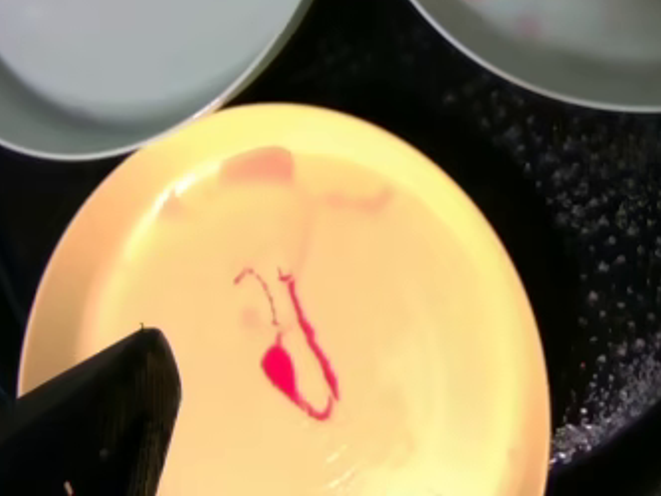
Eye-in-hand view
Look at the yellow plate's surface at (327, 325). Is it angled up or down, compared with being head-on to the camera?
down
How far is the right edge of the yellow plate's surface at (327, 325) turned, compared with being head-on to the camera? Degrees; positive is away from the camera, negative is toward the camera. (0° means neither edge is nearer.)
-28
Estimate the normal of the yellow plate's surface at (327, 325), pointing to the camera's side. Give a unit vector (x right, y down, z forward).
[-0.46, 0.09, -0.89]
